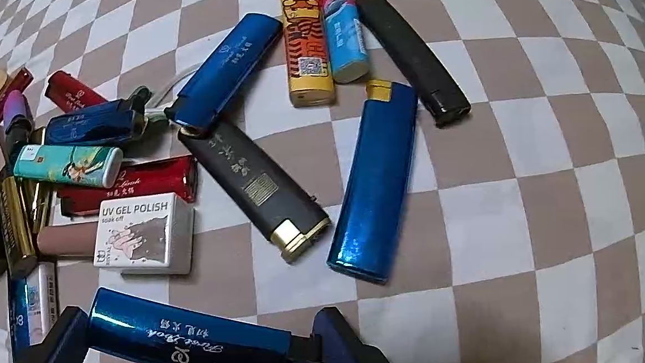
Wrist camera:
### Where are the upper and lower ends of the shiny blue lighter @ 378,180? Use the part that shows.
391,82 and 355,277

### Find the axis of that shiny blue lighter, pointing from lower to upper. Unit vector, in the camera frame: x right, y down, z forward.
(0.24, -0.92, 0.32)

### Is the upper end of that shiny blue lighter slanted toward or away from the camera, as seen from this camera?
away

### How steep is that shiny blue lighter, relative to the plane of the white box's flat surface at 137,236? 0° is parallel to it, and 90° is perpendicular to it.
0 deg

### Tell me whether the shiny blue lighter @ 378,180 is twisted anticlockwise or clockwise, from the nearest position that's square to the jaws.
clockwise

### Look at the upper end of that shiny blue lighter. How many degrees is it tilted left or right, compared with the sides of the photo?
right by 10 deg

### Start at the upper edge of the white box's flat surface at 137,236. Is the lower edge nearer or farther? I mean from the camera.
nearer

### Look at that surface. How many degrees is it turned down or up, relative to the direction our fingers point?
up by 30 deg

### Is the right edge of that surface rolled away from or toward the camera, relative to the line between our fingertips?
toward

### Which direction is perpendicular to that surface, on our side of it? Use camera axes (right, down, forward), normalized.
(-0.06, -0.35, -0.94)

